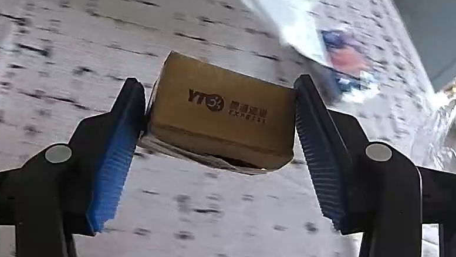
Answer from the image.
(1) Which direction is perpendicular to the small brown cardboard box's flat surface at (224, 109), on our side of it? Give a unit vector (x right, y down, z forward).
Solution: x=0.29, y=-0.20, z=-0.93
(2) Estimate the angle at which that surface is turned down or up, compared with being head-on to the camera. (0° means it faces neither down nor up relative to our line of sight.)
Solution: 15 degrees up.
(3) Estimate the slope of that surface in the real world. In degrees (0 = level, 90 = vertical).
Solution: 17 degrees.
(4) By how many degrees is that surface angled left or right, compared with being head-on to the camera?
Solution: 17 degrees right.
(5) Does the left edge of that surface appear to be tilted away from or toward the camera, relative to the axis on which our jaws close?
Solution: Toward.
